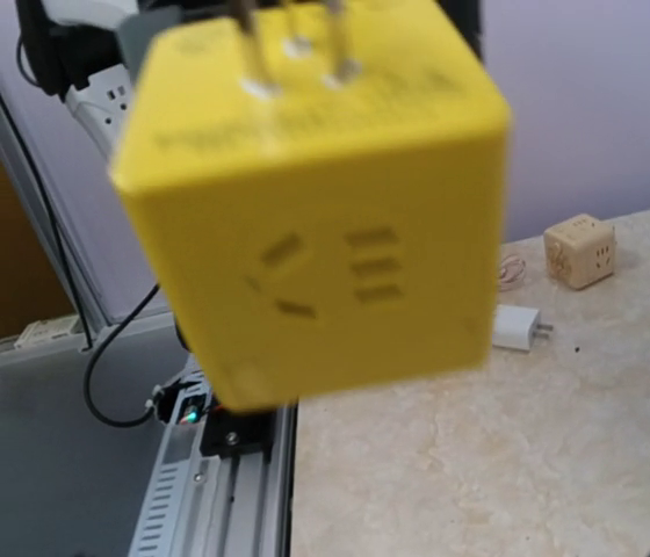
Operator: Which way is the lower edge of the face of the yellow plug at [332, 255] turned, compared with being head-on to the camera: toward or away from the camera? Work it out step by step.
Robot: Normal (right, down, forward): (0.08, 0.69, -0.72)
Result: Away from the camera
